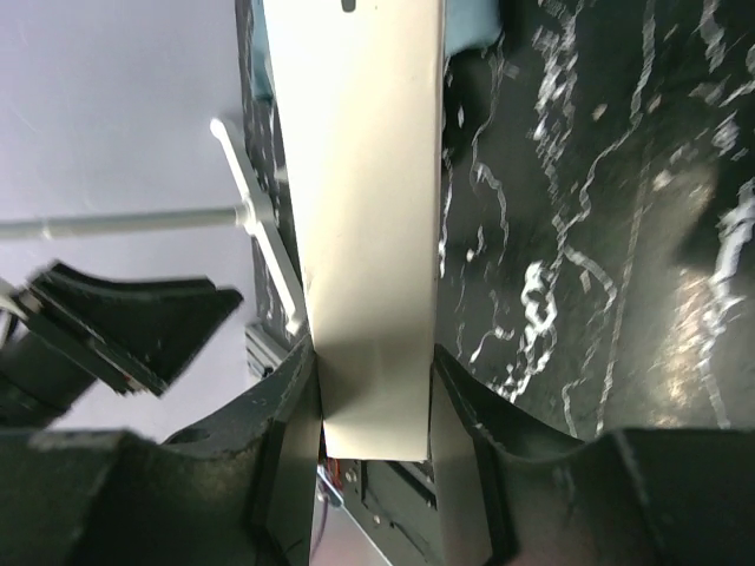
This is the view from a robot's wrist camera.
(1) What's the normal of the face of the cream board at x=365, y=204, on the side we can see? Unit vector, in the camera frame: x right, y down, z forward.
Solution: [-0.06, 0.50, -0.87]
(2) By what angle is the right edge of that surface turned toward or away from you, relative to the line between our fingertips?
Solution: Toward by 3 deg.
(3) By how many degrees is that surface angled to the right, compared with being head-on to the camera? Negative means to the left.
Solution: -5
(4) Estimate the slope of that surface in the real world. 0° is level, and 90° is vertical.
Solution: 54 deg.
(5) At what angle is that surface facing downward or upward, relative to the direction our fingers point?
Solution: Up by 19 deg.
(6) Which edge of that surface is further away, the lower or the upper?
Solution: Lower.
